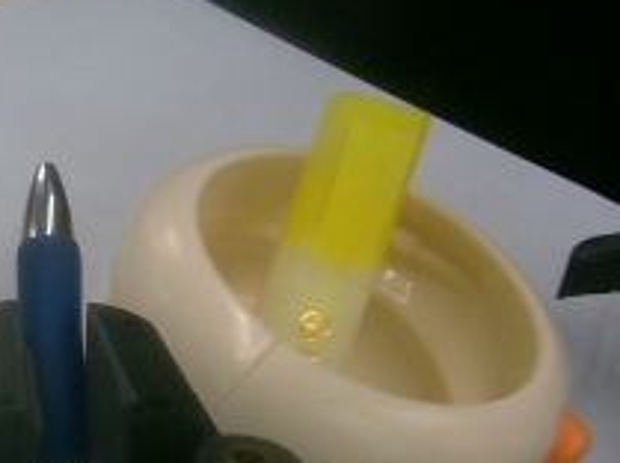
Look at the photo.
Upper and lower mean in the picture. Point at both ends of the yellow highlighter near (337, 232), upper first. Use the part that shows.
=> (382, 96) and (295, 355)
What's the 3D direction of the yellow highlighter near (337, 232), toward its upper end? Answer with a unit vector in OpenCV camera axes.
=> [0.27, -0.96, 0.08]
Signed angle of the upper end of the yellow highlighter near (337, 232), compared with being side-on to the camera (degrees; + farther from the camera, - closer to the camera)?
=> 5
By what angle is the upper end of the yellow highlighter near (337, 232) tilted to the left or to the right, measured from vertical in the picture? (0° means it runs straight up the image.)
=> Right by 19°
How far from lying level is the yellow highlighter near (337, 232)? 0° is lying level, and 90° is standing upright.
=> 50°
